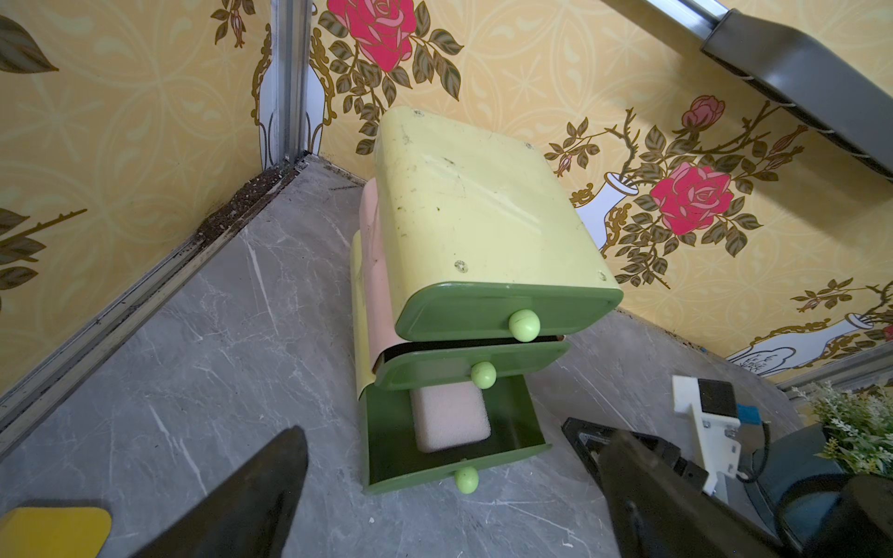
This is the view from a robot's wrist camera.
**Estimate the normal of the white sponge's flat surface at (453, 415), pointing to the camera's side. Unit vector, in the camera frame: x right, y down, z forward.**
[0.28, -0.47, -0.84]

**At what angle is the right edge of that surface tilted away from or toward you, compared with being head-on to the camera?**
away by 17°

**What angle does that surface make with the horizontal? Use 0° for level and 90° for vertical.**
12°

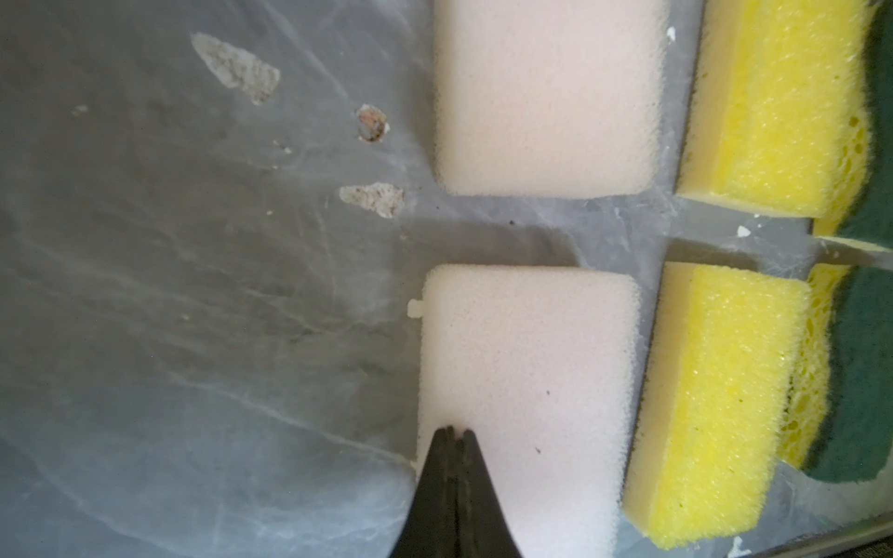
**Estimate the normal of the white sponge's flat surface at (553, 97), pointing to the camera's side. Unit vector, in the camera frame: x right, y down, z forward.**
[0.30, 0.12, -0.95]

